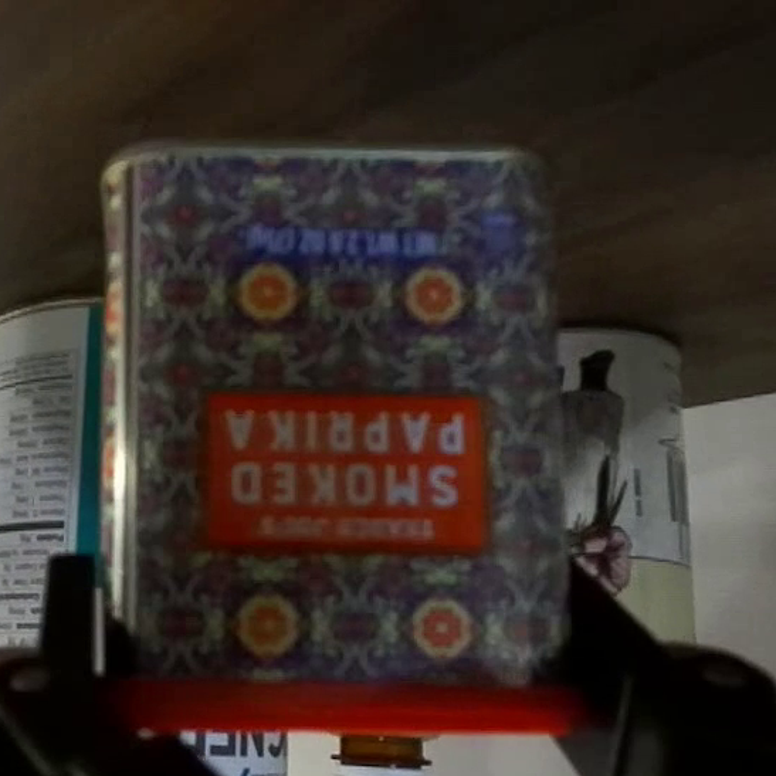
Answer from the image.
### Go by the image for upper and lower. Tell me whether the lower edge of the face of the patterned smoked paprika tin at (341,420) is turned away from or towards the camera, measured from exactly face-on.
Towards

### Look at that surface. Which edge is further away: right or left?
Right

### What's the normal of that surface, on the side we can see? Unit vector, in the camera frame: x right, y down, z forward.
(0.25, -0.21, -0.94)

